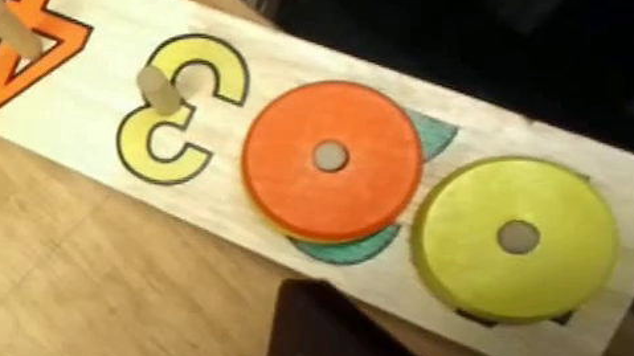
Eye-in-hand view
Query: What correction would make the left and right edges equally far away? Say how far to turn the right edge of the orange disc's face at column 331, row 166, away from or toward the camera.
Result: turn it 1 degree toward the camera
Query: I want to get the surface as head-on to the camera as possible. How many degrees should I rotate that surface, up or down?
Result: turn it 6 degrees down
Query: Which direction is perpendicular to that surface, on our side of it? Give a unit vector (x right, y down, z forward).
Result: [0.01, -0.10, -1.00]
